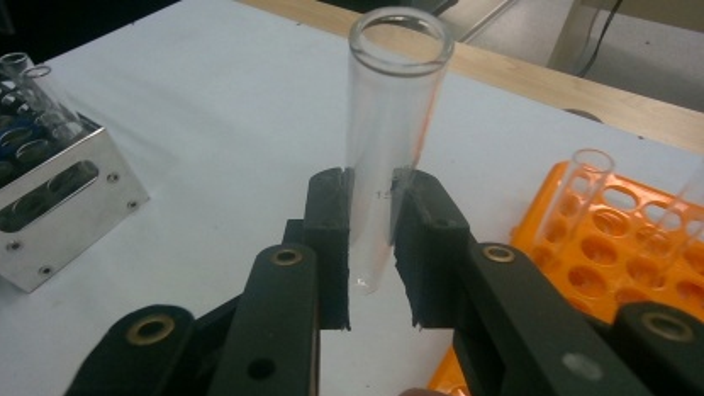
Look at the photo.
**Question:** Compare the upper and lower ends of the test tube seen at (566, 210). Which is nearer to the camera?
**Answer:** the lower end

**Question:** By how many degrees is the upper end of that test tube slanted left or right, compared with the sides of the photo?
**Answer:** right by 28°

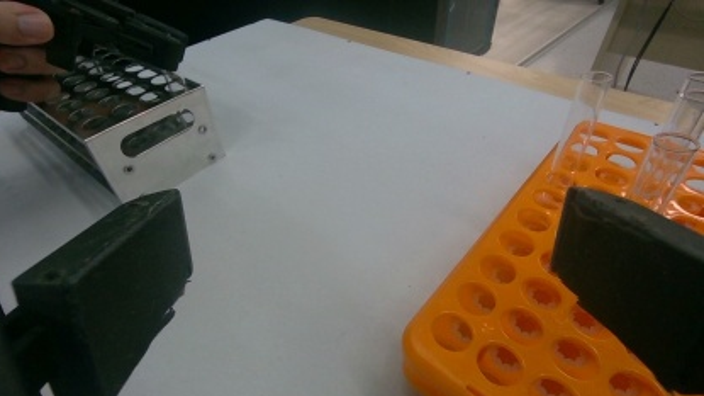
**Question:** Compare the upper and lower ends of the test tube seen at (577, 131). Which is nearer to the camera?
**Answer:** the upper end

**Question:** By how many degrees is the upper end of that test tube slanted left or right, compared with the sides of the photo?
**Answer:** right by 19°

